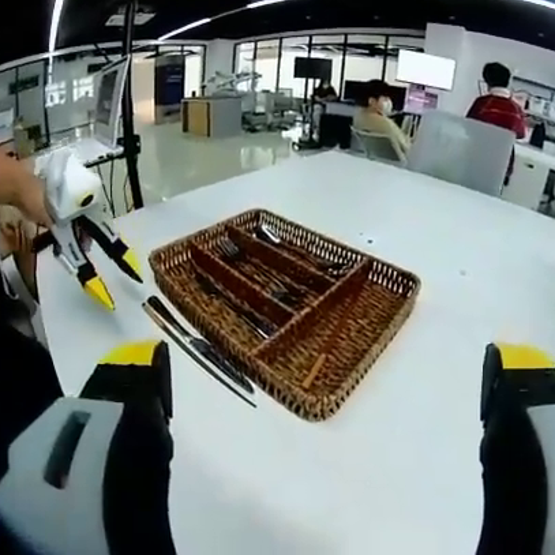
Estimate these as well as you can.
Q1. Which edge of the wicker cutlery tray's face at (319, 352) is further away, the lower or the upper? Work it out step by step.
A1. Normal (right, down, forward): (-0.01, -0.77, -0.64)
Result: the upper edge

